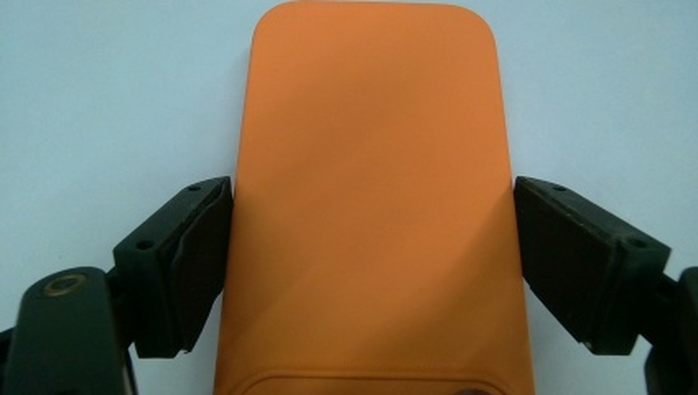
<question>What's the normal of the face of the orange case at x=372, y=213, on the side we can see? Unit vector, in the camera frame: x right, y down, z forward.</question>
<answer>x=0.01, y=-0.28, z=-0.96</answer>
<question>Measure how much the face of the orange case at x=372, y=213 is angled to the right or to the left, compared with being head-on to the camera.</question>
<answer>5° right</answer>
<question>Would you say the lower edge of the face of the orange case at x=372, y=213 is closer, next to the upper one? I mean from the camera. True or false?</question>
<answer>True</answer>
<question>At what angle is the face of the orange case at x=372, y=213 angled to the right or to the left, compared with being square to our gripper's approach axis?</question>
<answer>1° right</answer>
